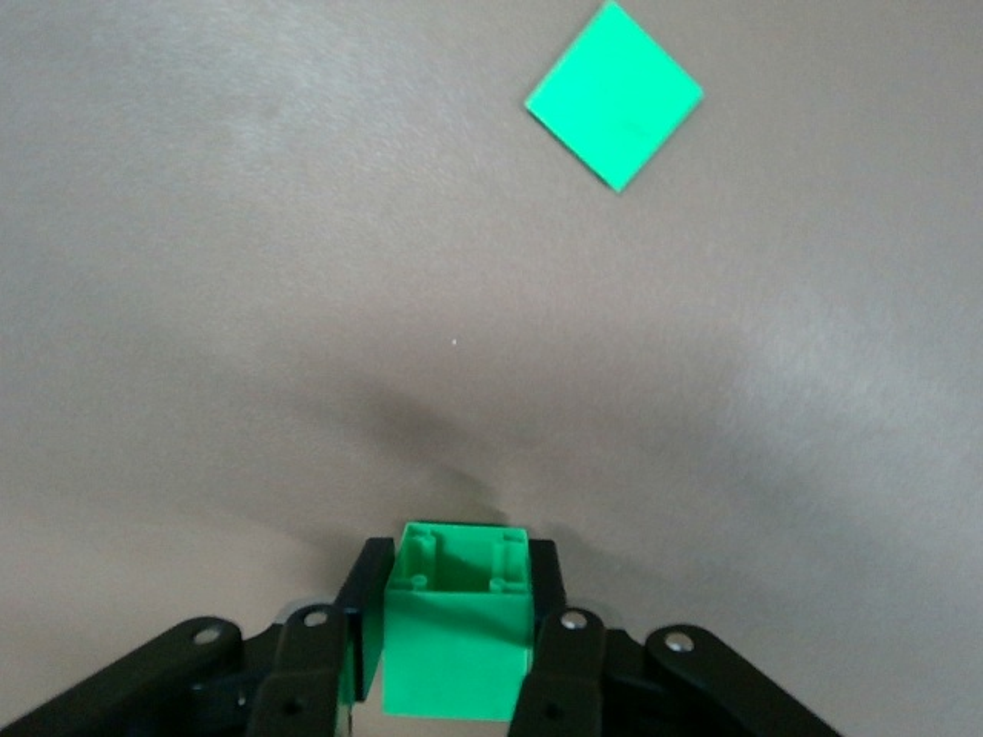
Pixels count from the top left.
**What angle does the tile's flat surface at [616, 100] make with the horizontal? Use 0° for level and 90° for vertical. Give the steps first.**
Normal (right, down, forward): [0.01, 0.20, -0.98]
Up: [-0.01, 0.17, -0.98]
Result: 2°

